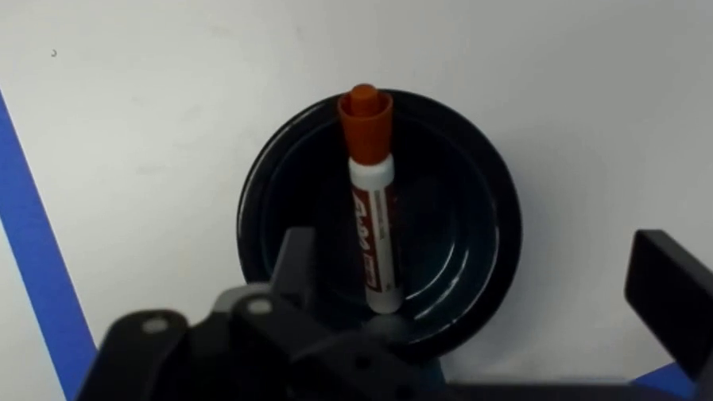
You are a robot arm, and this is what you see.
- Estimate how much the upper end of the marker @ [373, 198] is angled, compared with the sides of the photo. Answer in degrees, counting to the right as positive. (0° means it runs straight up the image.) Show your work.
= Ends: upper [363, 84]; lower [384, 313]
Result: -5
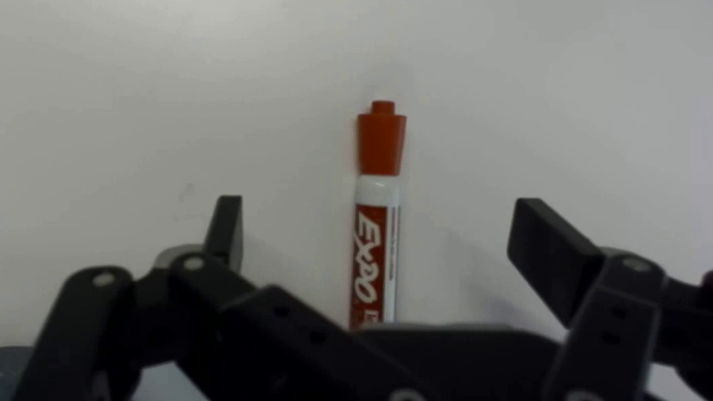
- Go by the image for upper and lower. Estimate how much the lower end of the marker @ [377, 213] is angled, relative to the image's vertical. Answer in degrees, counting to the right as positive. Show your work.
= Ends: lower [370, 331]; upper [382, 100]
Result: -3
